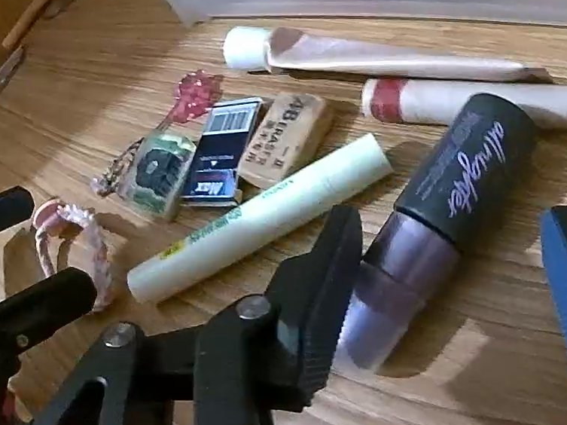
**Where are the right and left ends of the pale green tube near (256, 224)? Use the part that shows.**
(383, 150) and (131, 295)

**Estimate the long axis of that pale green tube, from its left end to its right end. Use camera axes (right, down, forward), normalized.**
(0.85, -0.49, -0.20)

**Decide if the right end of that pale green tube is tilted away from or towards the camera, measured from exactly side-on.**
Towards

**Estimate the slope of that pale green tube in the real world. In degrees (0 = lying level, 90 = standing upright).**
0 degrees

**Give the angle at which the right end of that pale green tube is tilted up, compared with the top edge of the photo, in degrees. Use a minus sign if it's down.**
30

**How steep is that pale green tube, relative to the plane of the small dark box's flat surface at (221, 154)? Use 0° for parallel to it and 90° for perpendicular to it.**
0 degrees

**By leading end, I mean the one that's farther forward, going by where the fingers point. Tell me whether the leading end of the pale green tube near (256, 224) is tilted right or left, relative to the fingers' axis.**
Right

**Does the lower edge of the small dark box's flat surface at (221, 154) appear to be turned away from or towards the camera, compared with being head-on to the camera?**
Towards

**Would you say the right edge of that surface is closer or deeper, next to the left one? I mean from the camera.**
Closer

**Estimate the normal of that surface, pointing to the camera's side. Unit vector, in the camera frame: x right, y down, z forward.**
(-0.45, -0.44, -0.78)

